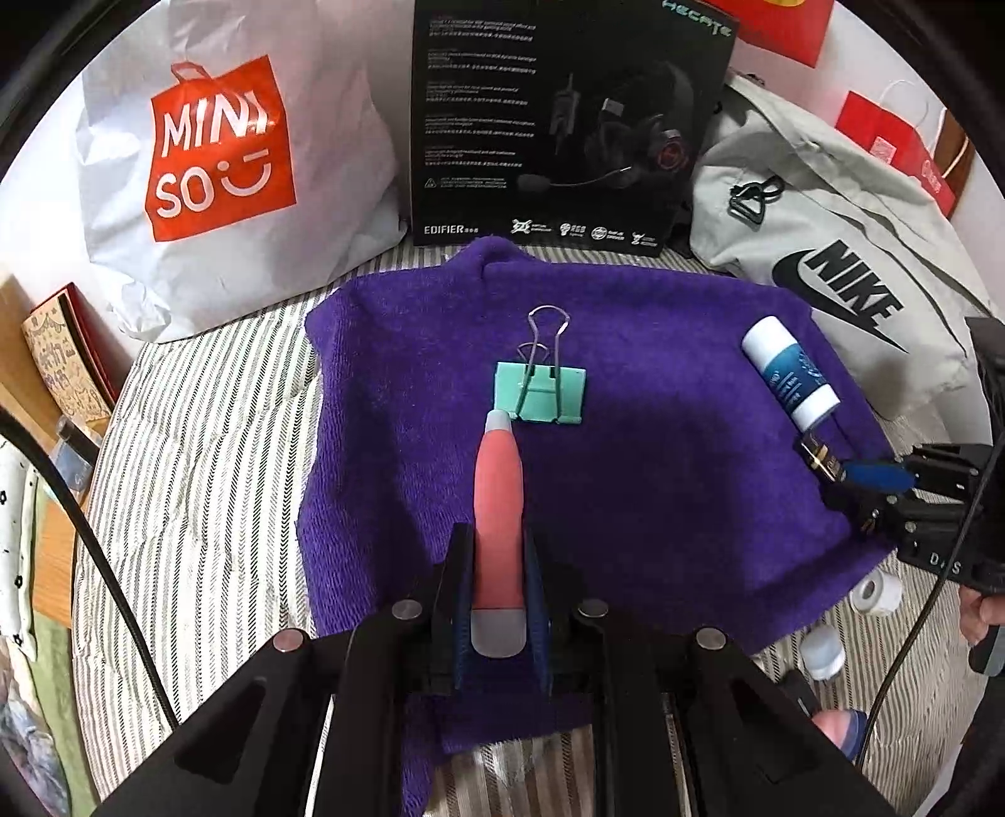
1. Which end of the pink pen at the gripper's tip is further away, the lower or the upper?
The upper end.
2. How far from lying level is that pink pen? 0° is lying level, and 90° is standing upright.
5°.
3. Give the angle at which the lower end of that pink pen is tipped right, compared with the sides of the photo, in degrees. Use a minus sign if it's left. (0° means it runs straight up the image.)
-1
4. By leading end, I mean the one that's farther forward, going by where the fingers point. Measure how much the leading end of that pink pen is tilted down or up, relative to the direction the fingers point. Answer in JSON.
{"direction": "up", "degrees": 39}
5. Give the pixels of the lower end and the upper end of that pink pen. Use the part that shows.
(496, 657) and (499, 410)
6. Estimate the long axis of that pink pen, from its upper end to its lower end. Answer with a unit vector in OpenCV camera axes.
(0.00, 0.77, -0.64)
